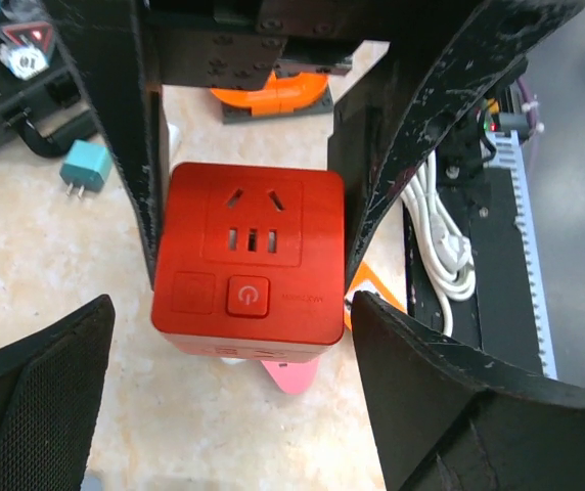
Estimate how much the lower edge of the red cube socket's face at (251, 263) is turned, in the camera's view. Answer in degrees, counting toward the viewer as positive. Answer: 17
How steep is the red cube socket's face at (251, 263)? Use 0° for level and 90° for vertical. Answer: 2 degrees
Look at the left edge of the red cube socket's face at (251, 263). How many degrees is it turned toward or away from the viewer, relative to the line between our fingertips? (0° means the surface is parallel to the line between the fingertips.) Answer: 0 degrees
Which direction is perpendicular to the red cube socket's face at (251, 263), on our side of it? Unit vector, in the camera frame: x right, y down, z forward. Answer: [0.12, -0.32, -0.94]
